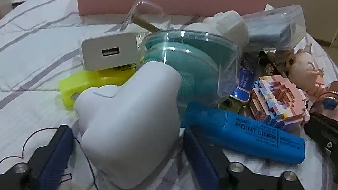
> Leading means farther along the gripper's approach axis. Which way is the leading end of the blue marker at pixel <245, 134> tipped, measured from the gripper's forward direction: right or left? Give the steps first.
Ends: left <185, 110>; right <304, 157>
Axis, right to left (right, down, forward): x=-0.92, y=-0.38, z=0.05
Fingers: x=-0.21, y=-0.35, z=0.91
Result: left
